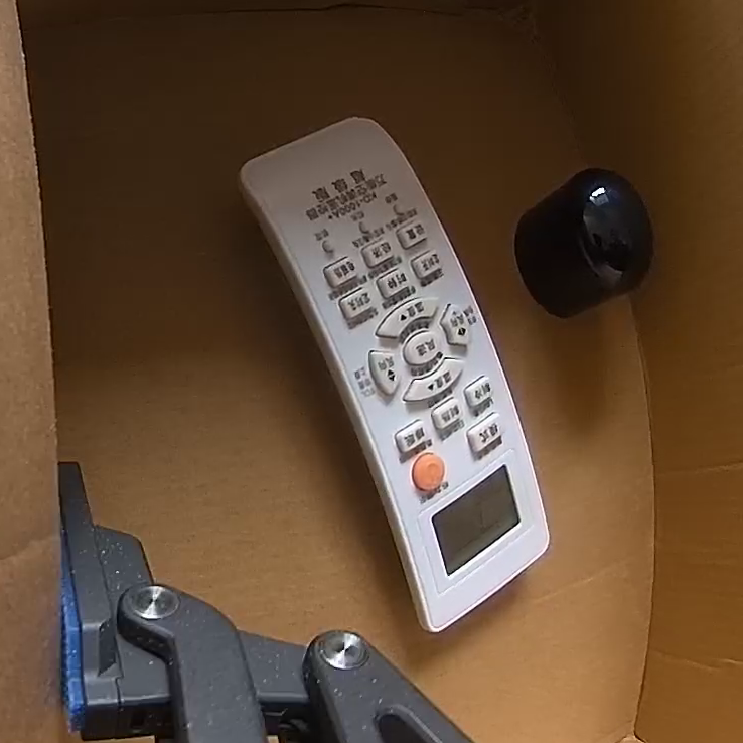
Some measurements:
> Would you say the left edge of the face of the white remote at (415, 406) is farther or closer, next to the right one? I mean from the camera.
Closer.
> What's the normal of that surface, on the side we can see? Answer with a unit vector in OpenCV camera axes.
(0.41, -0.05, -0.91)
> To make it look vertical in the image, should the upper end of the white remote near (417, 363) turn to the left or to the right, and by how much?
Turn it to the right by 21 degrees.
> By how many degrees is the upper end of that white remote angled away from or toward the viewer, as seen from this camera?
Toward the viewer by 10 degrees.
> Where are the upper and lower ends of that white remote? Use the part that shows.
(304, 129) and (489, 611)
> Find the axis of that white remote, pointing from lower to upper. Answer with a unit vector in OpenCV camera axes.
(-0.40, -0.91, -0.13)
